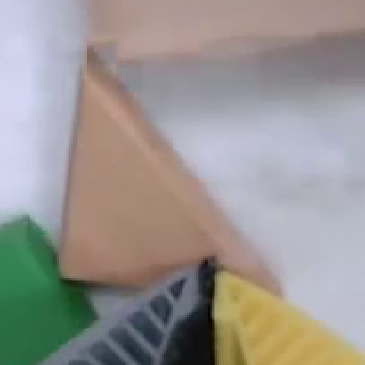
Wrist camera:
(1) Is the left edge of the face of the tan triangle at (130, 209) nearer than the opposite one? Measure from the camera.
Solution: no
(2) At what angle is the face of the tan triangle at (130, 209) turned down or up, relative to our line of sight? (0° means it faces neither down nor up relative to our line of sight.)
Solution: down by 21°
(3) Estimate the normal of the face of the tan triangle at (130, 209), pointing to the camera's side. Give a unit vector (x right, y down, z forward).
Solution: x=-0.09, y=0.32, z=-0.94
